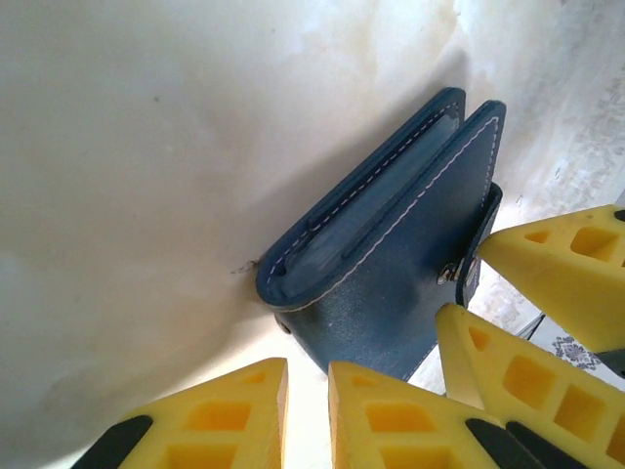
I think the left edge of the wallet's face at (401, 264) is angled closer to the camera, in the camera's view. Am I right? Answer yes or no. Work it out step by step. Normal (right, down, forward): (0.66, 0.46, -0.59)
Result: Yes
